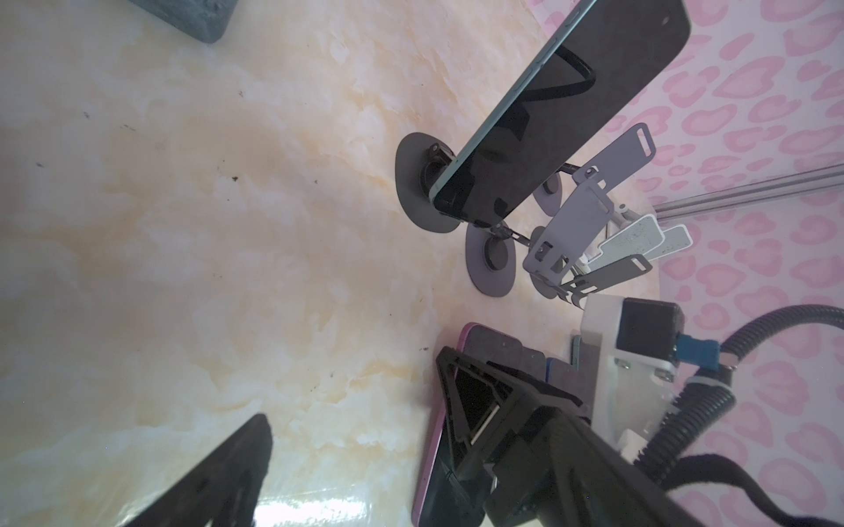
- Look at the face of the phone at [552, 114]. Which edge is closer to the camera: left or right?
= left
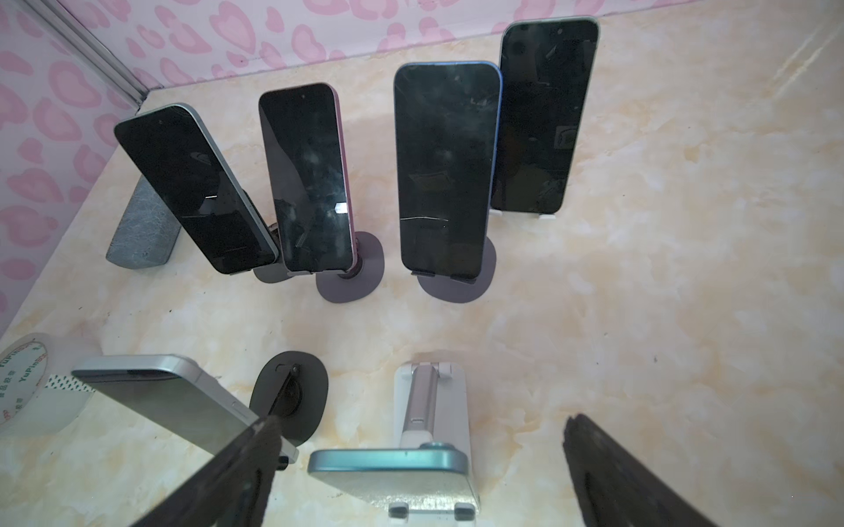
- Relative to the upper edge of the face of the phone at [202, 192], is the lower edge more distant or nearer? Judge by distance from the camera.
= more distant
